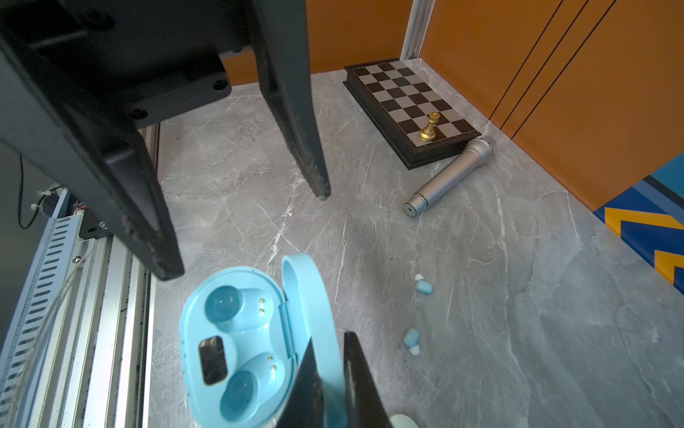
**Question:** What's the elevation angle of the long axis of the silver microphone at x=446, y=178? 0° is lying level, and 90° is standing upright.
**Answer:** 3°.

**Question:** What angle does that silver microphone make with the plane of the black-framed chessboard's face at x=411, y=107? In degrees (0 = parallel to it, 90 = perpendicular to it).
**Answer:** 3°.

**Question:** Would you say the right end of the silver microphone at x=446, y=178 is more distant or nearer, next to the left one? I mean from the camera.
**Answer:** More distant.

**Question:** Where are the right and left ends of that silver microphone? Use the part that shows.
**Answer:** x=493, y=138 and x=406, y=213

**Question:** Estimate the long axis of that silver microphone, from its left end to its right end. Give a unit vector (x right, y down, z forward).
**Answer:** (0.76, -0.54, 0.36)

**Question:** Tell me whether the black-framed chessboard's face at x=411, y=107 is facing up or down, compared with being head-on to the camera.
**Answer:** Up.

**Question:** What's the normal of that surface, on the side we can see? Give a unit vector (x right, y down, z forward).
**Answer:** (0.07, -0.57, -0.82)

